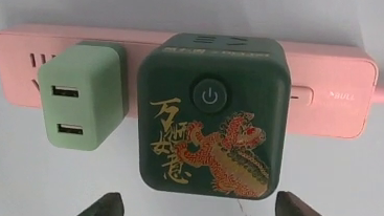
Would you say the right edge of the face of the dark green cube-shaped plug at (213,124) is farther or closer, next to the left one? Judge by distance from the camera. closer
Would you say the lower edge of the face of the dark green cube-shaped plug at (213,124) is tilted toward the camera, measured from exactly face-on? nope
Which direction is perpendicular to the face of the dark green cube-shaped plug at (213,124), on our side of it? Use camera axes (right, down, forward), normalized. (-0.20, 0.28, -0.94)
